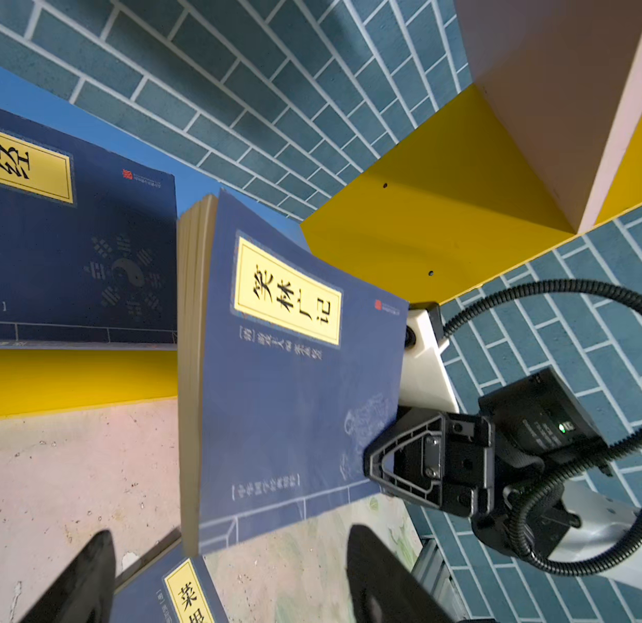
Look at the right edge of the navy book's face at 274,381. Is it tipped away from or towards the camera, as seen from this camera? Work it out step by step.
Normal (right, down, forward): (0.85, -0.08, -0.52)
Result: away from the camera
